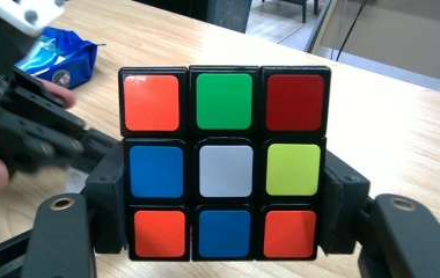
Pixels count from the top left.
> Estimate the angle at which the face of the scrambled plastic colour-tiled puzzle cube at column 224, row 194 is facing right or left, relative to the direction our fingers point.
left by 1 deg
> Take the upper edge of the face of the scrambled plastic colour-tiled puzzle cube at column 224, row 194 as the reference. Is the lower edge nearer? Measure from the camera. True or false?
false
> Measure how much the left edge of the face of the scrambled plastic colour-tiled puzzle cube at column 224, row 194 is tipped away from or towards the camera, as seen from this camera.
towards the camera by 6 deg
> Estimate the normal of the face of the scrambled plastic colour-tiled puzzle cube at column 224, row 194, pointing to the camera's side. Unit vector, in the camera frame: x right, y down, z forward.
x=0.09, y=0.16, z=-0.98
